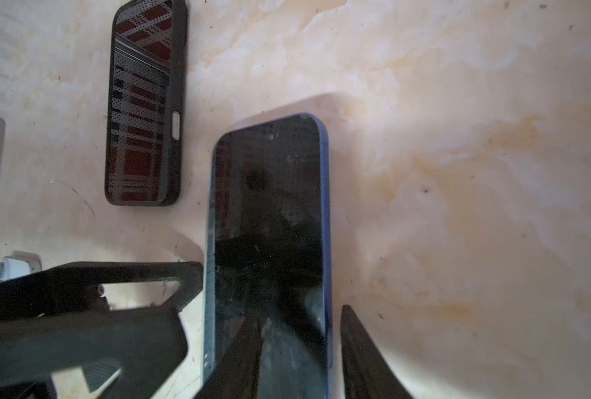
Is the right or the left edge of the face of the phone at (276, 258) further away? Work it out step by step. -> Normal (right, down, forward): [-0.42, -0.08, -0.90]
Result: The left edge
